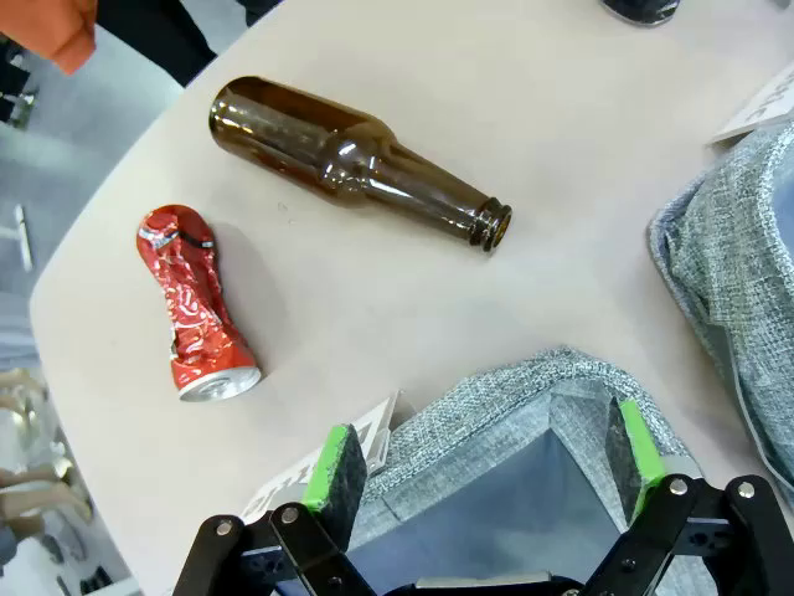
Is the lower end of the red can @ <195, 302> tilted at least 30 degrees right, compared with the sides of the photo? No
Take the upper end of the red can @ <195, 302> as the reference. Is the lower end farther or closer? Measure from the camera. Closer
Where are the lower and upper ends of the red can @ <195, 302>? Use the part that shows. <224, 399> and <171, 204>
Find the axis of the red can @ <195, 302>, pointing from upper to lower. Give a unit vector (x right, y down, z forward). [0.42, 0.85, -0.32]
